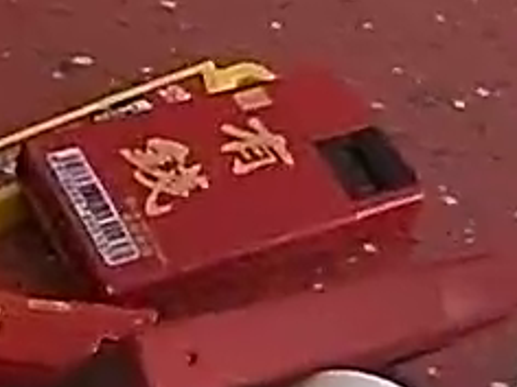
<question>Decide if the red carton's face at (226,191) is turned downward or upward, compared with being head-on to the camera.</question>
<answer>Up.</answer>
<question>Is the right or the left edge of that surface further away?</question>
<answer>Right.</answer>
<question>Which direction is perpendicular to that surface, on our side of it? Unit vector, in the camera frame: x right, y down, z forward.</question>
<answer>(0.30, -0.59, -0.75)</answer>
